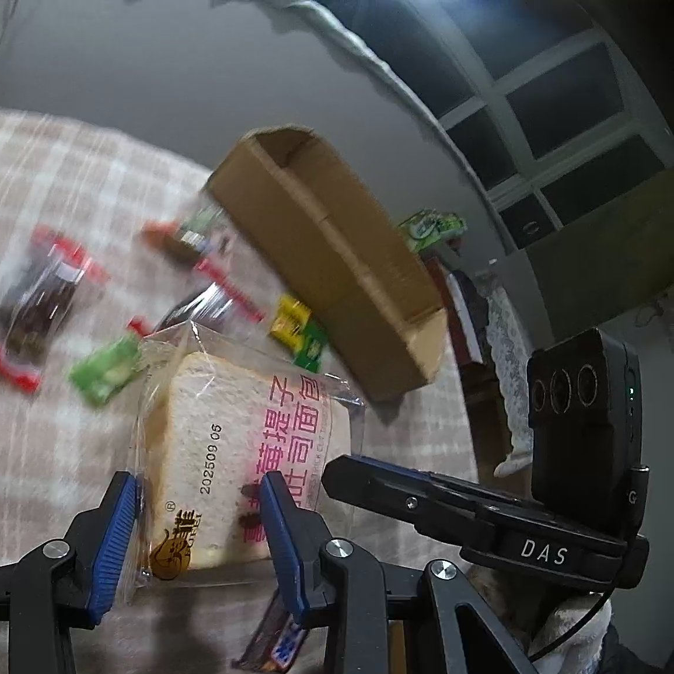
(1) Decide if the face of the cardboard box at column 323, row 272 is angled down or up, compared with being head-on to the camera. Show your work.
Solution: Normal (right, down, forward): x=-0.37, y=0.52, z=-0.77
Result: Down.
